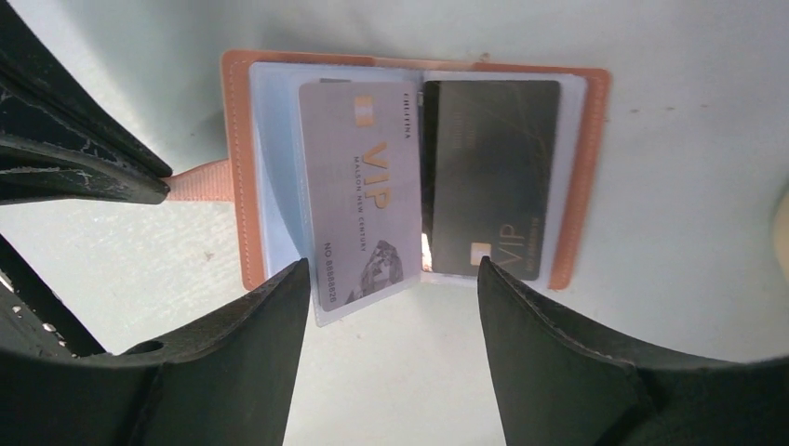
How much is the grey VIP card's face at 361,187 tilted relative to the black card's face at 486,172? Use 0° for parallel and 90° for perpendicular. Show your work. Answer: Normal (right, down, forward): (0.68, 0.16, -0.71)
Other normal: (-0.05, 0.31, -0.95)
Result: 46 deg
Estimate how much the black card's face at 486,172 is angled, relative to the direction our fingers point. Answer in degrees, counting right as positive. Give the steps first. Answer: Normal (right, down, forward): (-0.05, 0.31, -0.95)
Fingers: (0.00, -0.78, 0.63)
Result: -3
